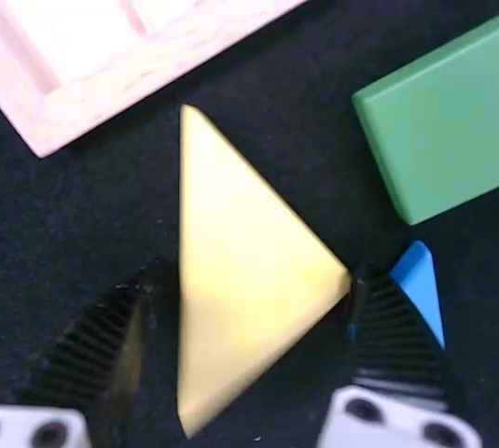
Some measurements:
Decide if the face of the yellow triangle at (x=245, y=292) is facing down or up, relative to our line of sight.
down

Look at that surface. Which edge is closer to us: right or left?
left

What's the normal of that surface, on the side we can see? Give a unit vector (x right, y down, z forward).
x=0.18, y=0.35, z=-0.92

